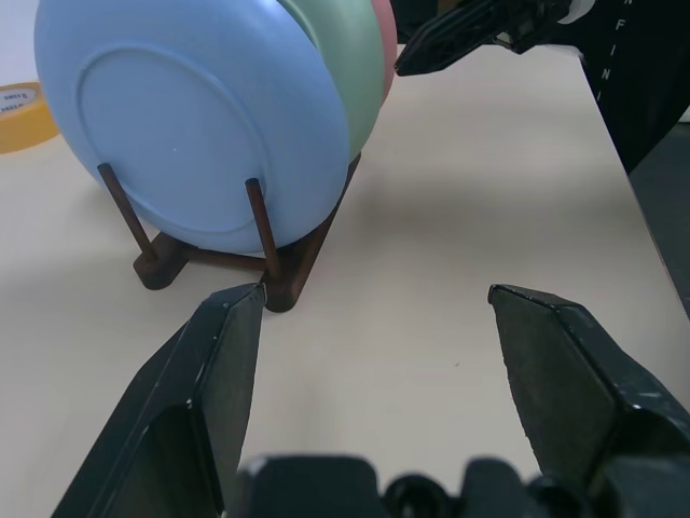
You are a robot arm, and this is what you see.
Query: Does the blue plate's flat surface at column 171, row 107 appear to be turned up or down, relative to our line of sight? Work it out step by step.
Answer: Normal (right, down, forward): (-0.22, 0.70, -0.67)
Result: down
